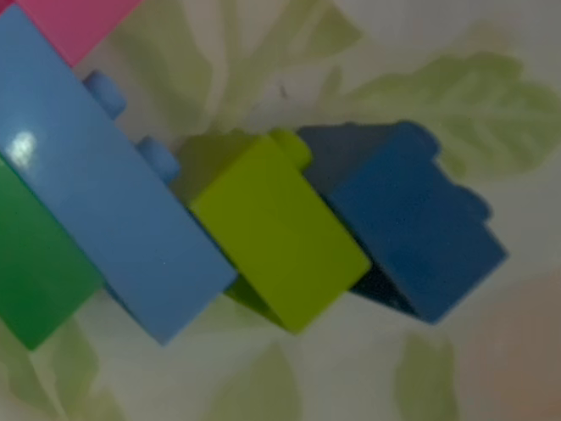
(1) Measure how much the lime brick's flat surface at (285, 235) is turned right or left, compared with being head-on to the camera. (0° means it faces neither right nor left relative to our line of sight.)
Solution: 29° right
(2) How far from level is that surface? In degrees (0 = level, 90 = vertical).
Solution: 3°
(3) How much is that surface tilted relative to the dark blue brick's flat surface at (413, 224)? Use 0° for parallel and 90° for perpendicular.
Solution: 2°
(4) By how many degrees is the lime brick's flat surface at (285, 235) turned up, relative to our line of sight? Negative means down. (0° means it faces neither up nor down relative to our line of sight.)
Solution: -9
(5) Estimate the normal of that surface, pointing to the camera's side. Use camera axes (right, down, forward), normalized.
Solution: [0.47, 0.10, -0.88]
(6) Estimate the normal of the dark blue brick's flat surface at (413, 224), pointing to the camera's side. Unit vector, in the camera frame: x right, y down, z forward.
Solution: [0.49, 0.08, -0.87]
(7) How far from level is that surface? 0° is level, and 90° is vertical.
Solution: 4°
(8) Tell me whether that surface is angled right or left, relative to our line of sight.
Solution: right
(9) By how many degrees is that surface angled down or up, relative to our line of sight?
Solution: 7° down
